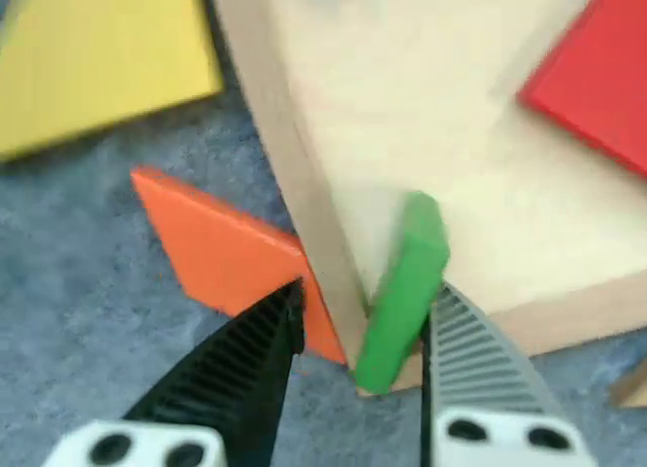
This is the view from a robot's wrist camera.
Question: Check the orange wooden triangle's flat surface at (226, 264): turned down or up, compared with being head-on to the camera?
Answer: down

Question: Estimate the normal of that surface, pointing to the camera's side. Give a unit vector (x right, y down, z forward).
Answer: (-0.05, 0.28, -0.96)

